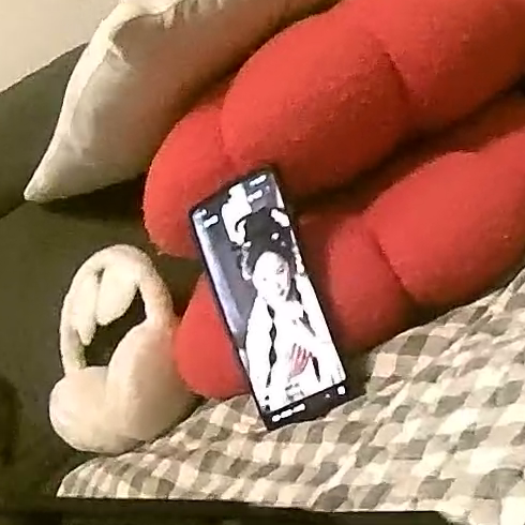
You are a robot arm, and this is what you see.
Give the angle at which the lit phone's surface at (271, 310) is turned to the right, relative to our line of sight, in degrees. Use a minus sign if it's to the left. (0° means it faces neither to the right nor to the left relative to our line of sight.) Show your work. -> Normal (right, down, forward): (-0.48, 0.04, -0.88)
Result: -28
